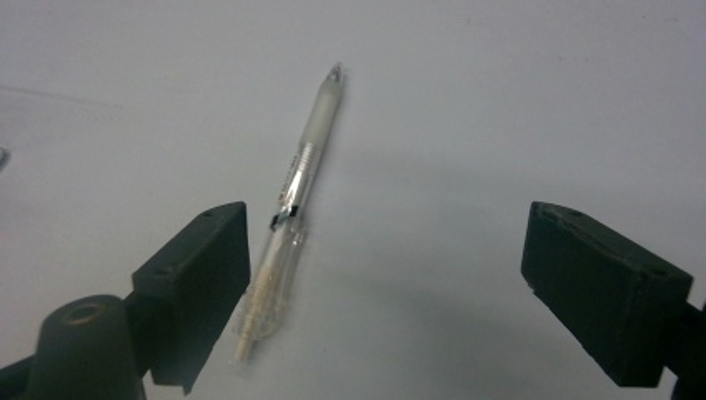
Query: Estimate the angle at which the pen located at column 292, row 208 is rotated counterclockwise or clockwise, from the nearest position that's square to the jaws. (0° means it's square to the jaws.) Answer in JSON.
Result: {"direction": "clockwise", "degrees": 16}
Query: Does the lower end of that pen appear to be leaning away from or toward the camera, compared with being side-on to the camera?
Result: toward
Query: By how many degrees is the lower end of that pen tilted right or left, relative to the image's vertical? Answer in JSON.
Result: {"direction": "left", "degrees": 17}
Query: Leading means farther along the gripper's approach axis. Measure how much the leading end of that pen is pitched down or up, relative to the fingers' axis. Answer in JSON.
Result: {"direction": "up", "degrees": 53}
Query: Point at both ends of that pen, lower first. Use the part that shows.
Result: column 246, row 362 and column 336, row 63
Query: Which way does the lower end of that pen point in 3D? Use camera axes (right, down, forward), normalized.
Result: [-0.22, 0.92, -0.33]
